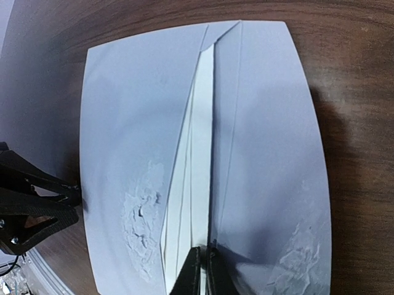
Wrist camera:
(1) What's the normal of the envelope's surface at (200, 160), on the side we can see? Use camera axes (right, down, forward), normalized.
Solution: (-0.48, 0.06, -0.88)
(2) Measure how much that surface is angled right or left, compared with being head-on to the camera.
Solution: Left by 28°
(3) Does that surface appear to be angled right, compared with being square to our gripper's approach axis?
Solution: No
